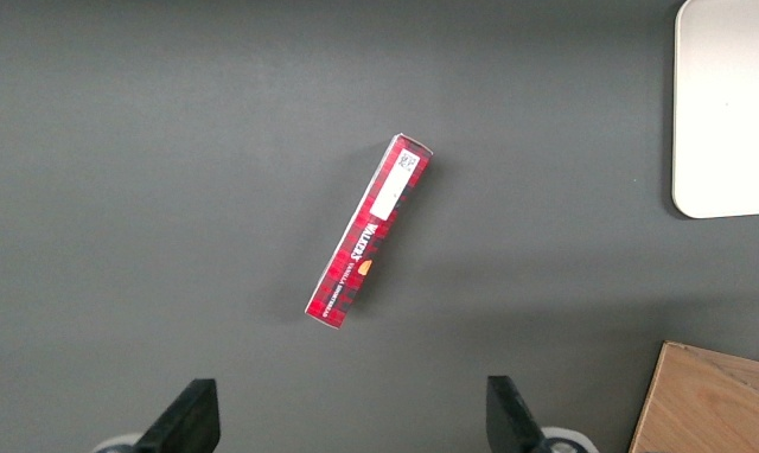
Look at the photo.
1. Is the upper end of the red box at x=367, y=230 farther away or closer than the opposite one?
closer
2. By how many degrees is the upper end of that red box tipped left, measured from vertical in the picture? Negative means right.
-27
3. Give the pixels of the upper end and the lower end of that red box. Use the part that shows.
x=413, y=139 and x=321, y=321
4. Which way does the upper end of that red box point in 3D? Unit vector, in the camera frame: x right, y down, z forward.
[0.45, -0.88, -0.15]
